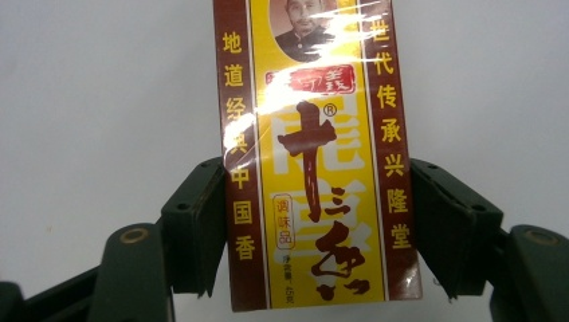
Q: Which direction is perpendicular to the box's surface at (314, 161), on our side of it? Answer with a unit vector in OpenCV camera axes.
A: [-0.05, -0.07, -1.00]
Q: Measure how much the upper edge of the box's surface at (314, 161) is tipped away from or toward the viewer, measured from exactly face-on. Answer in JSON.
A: {"direction": "away", "degrees": 4}
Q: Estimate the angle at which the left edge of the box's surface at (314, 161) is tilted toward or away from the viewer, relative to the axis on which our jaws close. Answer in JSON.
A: {"direction": "away", "degrees": 3}
